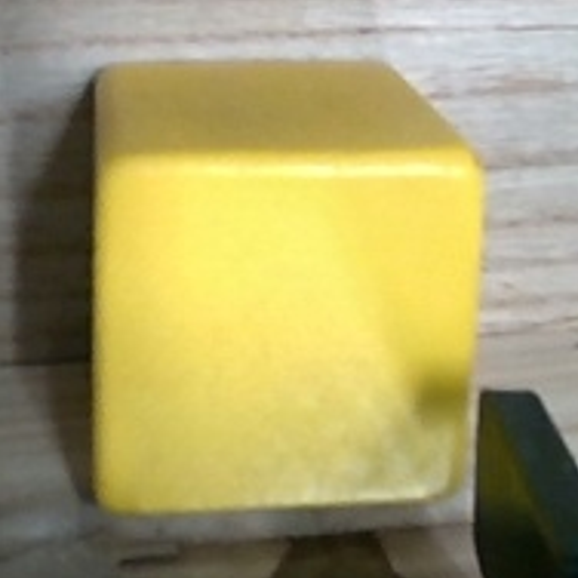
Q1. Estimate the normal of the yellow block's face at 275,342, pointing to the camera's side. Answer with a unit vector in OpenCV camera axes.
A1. [0.17, 0.39, -0.91]

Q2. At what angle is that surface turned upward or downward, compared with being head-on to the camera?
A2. Downward by 26°

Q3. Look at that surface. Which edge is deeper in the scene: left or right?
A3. The right edge

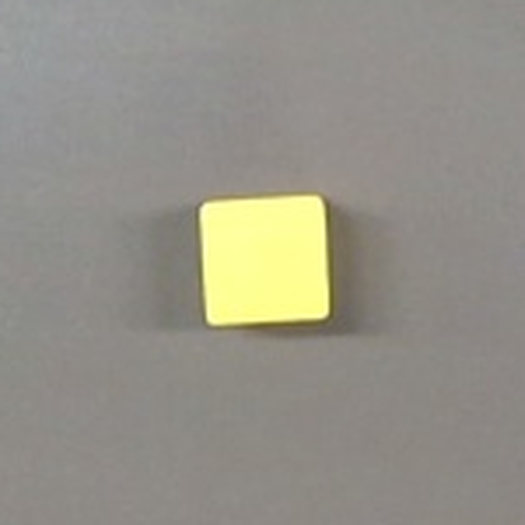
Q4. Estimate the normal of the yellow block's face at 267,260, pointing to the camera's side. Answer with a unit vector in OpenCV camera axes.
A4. [-0.11, 0.10, -0.99]

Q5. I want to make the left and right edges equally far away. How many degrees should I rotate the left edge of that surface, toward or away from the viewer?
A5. Turn it toward the viewer by 6°

